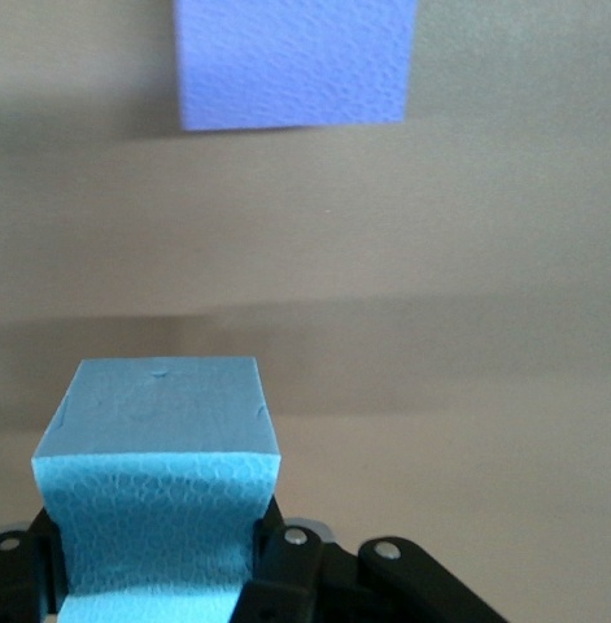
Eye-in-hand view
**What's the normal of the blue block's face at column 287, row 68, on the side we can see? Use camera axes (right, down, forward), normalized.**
(0.13, 0.43, -0.89)

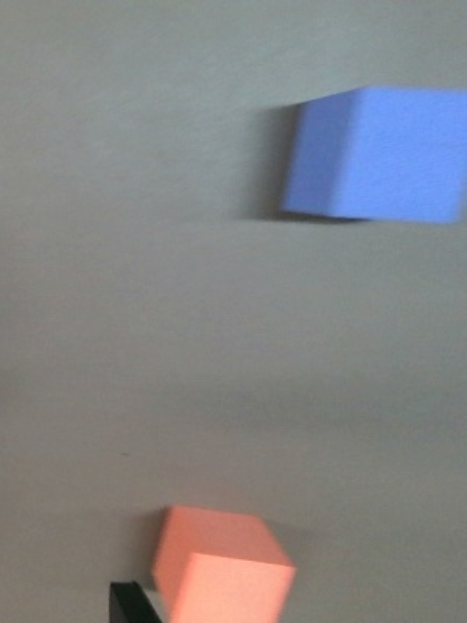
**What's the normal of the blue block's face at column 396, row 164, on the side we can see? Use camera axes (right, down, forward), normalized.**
(0.31, 0.21, -0.93)

